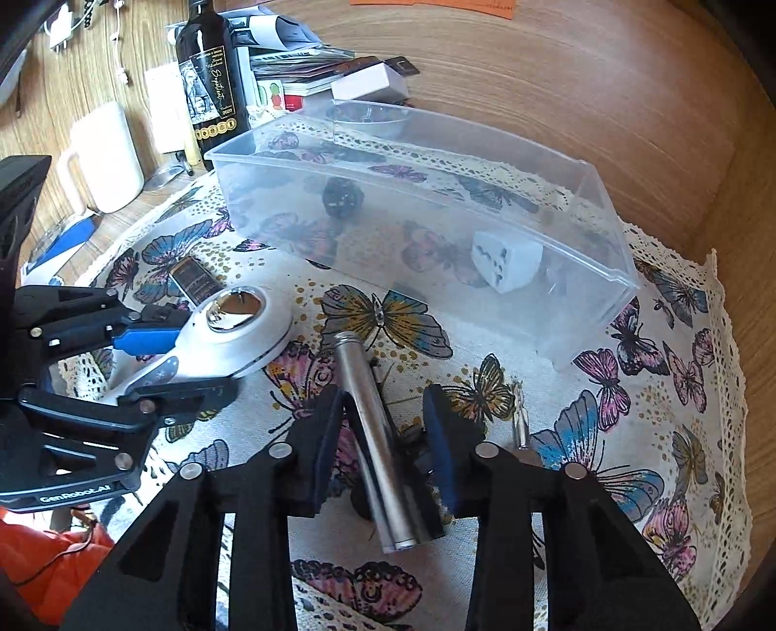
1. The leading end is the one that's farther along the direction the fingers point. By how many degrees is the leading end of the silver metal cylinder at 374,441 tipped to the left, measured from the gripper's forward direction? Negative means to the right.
17
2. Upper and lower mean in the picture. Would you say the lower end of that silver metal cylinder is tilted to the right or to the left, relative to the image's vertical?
to the right
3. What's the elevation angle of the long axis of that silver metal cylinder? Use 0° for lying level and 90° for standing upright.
6°
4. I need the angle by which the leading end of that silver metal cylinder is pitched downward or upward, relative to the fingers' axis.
upward by 34°
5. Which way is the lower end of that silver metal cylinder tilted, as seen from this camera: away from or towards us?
towards us
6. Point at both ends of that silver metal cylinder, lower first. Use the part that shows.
405,548 and 346,331
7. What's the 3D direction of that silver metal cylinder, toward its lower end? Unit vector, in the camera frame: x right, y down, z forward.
(0.26, 0.71, -0.65)
